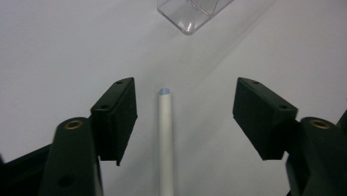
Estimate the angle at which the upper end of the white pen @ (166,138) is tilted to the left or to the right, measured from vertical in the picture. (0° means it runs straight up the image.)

Left by 1°.

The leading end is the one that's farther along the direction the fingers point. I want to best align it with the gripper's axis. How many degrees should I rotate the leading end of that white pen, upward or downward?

Turn it down by 54°.

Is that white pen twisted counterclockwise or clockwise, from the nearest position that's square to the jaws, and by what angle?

CCW by 3°.

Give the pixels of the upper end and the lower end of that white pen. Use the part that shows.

(164,88) and (167,195)

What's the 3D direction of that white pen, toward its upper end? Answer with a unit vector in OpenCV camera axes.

x=-0.04, y=-0.95, z=0.30

